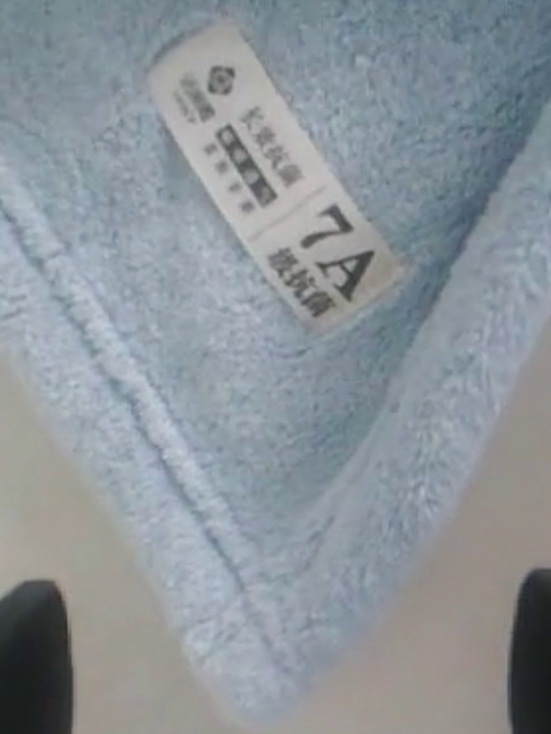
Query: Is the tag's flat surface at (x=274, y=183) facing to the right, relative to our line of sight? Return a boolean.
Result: False
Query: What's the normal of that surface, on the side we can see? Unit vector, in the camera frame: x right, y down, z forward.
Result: (-0.19, -0.03, -0.98)
